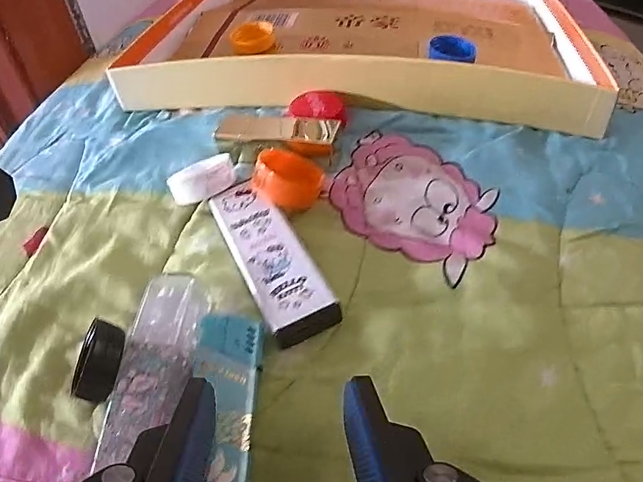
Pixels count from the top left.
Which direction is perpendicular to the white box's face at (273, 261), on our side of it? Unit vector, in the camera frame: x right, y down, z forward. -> x=-0.14, y=-0.64, z=-0.76
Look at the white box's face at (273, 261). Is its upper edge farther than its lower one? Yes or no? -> yes
